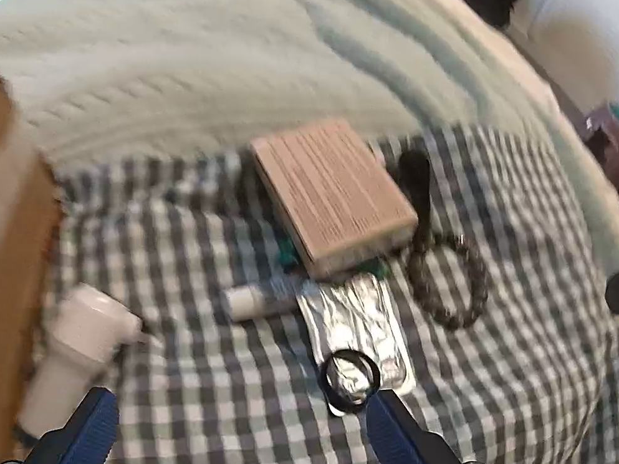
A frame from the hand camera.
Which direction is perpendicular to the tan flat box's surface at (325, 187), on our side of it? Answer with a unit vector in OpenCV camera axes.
x=-0.09, y=-0.57, z=-0.82

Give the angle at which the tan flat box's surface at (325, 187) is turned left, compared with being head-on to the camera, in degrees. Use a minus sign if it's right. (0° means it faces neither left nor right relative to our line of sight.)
5

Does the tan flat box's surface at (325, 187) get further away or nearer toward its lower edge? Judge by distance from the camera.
nearer

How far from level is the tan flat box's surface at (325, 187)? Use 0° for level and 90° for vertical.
14 deg

